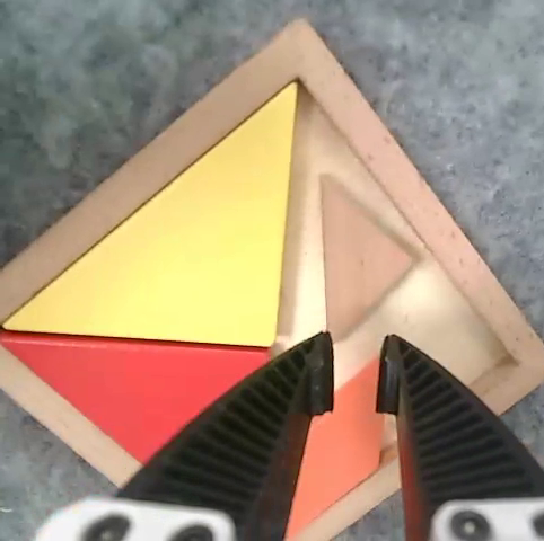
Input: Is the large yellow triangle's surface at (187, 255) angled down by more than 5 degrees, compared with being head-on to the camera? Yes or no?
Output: Yes
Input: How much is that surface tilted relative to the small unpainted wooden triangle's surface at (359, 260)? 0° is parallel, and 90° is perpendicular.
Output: 1 degree
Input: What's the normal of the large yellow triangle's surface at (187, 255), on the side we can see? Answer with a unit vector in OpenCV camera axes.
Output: x=-0.02, y=0.26, z=-0.97
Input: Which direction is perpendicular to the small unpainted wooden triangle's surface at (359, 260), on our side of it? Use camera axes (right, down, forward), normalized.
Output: x=-0.04, y=0.26, z=-0.96
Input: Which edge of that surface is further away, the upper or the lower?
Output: The lower edge
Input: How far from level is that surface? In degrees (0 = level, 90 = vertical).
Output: 1 degree
